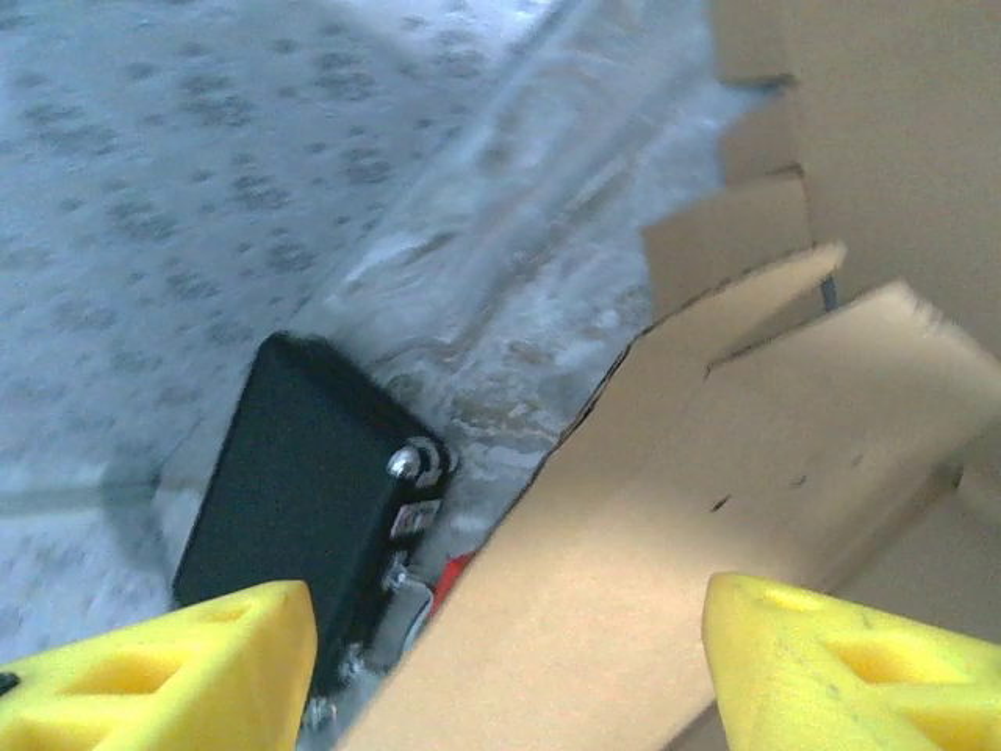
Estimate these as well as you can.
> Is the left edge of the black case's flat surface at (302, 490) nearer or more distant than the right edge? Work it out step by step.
Normal (right, down, forward): x=-0.57, y=-0.04, z=-0.82
Result: More distant.
